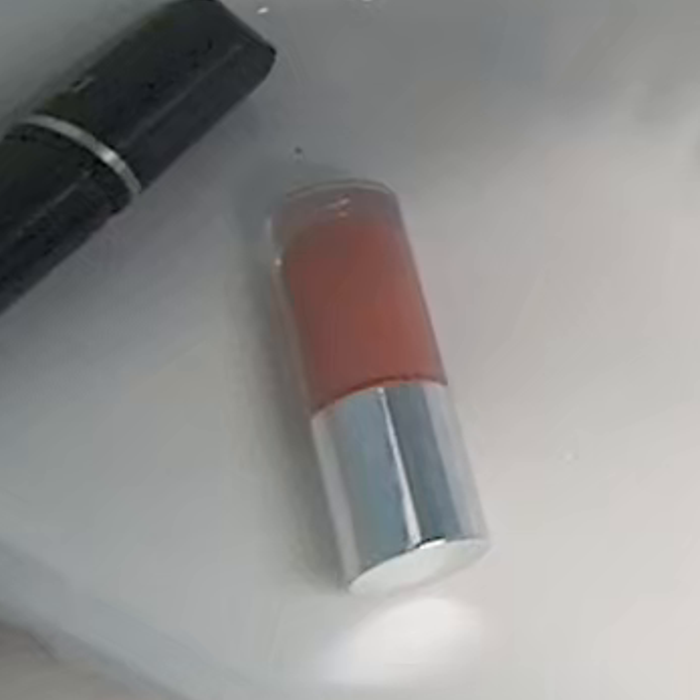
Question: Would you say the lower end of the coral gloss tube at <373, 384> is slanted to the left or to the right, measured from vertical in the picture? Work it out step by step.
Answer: Ends: lower <421, 584>; upper <324, 184>
Result: right

